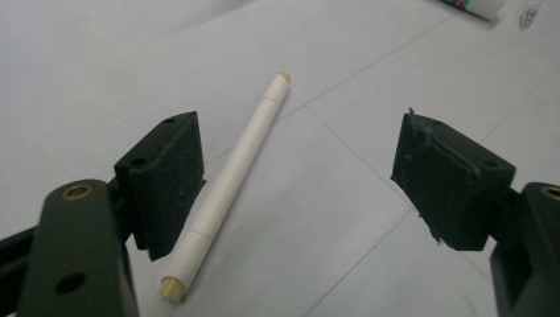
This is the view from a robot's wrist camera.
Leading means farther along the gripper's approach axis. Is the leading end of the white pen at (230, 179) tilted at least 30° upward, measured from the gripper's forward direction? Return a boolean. True
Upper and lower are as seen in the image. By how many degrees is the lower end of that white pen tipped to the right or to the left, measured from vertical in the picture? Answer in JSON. {"direction": "left", "degrees": 28}
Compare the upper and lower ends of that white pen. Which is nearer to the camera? Lower
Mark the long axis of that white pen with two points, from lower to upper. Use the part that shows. (168, 299) and (287, 73)
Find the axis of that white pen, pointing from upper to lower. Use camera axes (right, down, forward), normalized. (-0.35, 0.79, -0.49)
